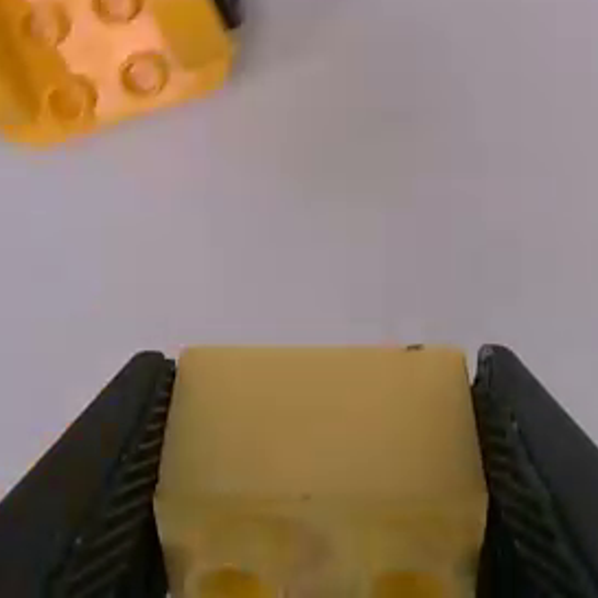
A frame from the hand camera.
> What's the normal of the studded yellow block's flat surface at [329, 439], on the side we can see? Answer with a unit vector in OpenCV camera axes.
[-0.01, -0.70, -0.72]
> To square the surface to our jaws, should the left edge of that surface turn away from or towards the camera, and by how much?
turn it 1 deg away from the camera
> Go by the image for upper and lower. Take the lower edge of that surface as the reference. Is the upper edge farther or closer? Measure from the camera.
farther
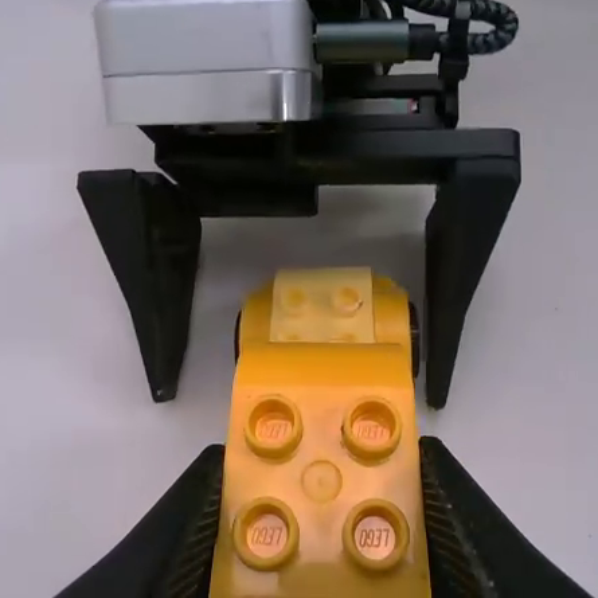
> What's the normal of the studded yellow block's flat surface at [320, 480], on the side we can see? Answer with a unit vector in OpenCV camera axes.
[-0.03, -0.55, -0.83]
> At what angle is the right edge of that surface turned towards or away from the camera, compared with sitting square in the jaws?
1 deg away from the camera
